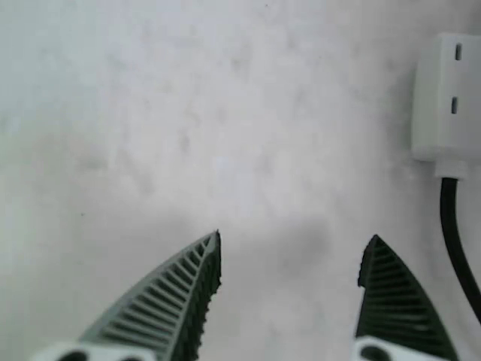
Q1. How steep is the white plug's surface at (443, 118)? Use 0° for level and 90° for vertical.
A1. 6°

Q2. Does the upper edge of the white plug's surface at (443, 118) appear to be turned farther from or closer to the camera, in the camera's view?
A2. farther

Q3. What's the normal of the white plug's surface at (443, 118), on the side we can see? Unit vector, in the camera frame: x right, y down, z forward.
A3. x=-0.20, y=-0.10, z=-0.98

